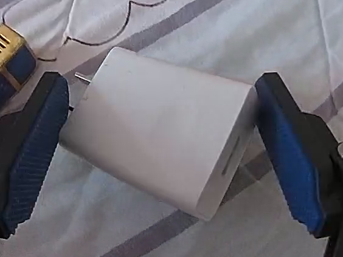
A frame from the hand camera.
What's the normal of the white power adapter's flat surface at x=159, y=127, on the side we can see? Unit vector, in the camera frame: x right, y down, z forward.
(-0.26, -0.31, -0.91)
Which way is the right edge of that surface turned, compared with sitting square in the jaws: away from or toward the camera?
Toward.
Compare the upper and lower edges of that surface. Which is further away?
Upper.
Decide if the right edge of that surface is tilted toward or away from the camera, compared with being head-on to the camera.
Toward.
